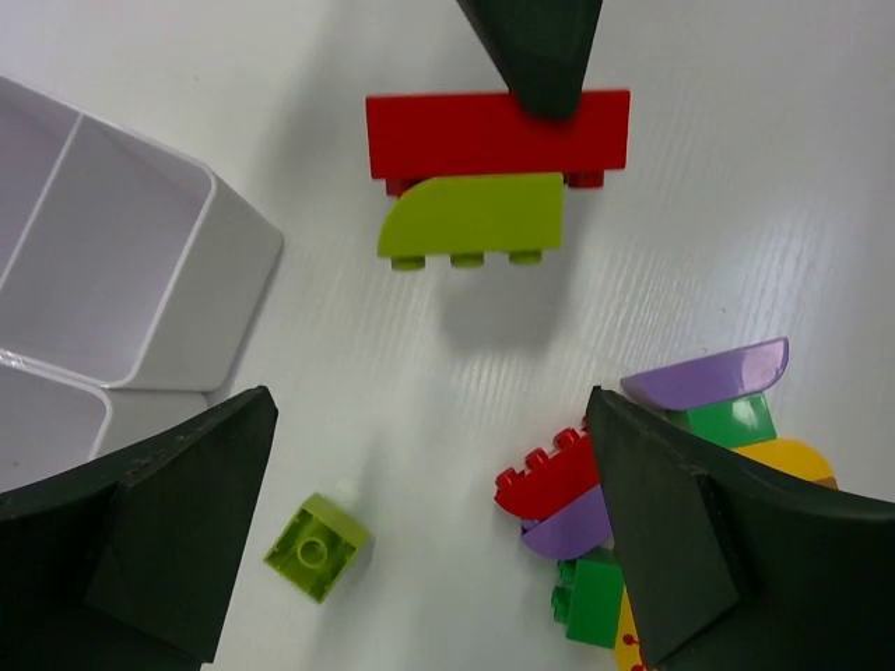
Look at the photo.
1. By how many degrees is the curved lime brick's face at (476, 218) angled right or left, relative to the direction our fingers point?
2° left.
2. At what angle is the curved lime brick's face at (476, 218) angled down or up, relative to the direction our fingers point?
29° up.
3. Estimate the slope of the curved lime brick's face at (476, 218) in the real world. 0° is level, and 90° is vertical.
29°.
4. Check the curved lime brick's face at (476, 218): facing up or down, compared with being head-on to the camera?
Down.
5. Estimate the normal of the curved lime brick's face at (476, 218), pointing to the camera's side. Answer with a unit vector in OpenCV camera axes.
[-0.03, 0.35, -0.94]
